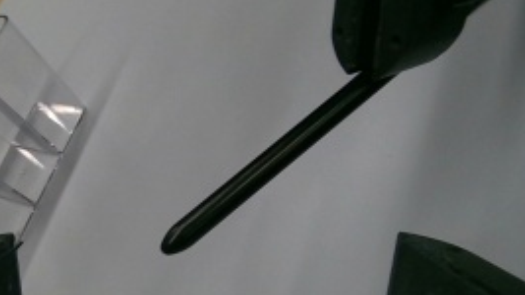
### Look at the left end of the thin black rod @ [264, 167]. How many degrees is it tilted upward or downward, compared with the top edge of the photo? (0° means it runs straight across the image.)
down by 40 degrees

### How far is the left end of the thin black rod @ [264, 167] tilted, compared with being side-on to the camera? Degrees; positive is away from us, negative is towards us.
-23

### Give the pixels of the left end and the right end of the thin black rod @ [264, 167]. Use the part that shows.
[163, 252] and [384, 68]

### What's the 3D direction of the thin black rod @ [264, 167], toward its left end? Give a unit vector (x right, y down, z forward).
[-0.71, 0.59, -0.38]

